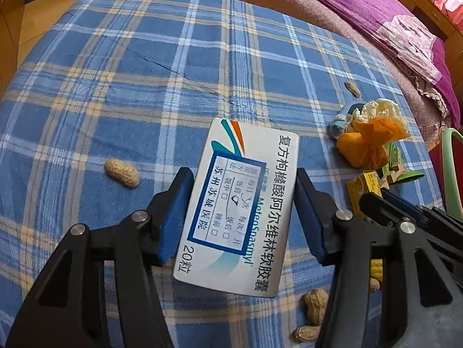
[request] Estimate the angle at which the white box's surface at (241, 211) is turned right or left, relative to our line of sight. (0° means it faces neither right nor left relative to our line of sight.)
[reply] Right by 5°.
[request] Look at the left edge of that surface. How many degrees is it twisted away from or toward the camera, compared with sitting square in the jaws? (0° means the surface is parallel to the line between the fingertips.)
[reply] Toward by 5°.
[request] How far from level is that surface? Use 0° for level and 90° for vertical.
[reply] 13°.
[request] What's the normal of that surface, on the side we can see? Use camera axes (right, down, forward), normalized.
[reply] (0.05, -0.30, -0.95)
